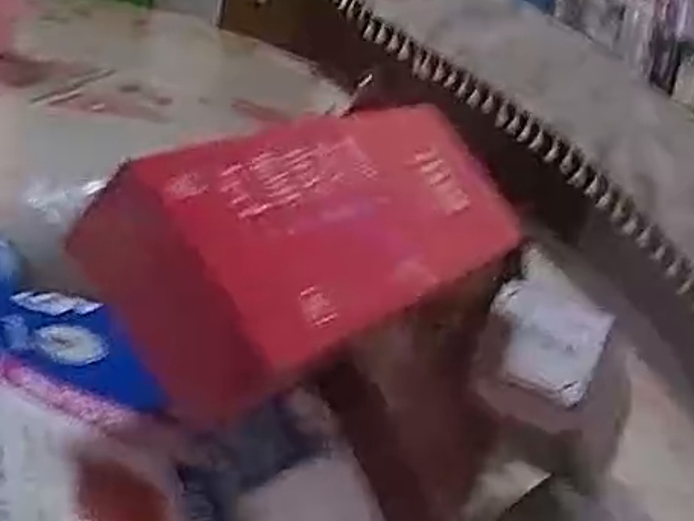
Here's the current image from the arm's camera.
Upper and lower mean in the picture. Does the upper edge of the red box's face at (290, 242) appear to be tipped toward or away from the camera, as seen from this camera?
Away from the camera

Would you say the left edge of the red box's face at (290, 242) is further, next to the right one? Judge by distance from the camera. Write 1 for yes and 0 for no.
0

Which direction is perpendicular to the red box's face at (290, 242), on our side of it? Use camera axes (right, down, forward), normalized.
[0.68, -0.53, -0.51]

